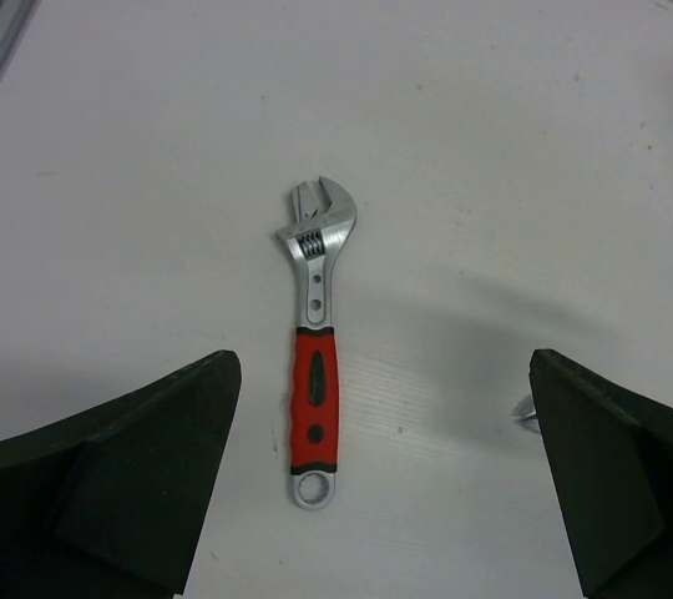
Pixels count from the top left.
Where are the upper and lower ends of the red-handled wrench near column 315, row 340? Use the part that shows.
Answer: column 316, row 177 and column 315, row 509
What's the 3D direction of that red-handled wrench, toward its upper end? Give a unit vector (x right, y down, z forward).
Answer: [0.00, -0.98, 0.22]
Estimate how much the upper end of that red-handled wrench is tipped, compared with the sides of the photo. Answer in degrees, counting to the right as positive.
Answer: 0
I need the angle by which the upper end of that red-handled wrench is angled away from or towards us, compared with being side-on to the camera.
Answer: 9° away from us
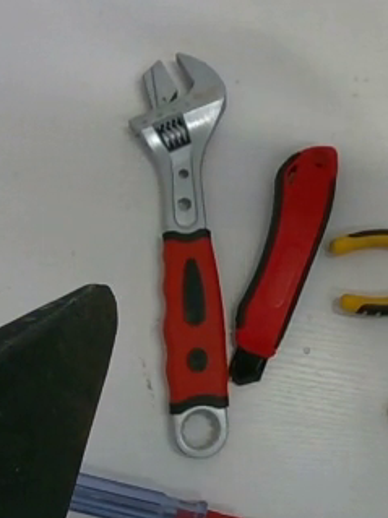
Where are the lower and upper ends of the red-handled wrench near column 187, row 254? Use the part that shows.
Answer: column 206, row 456 and column 171, row 54
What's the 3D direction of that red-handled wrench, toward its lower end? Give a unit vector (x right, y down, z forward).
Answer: [0.09, 0.96, -0.25]
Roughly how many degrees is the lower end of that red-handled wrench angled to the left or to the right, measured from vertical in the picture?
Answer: 5° to the right
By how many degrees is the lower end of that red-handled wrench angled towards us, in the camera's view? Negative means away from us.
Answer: 17
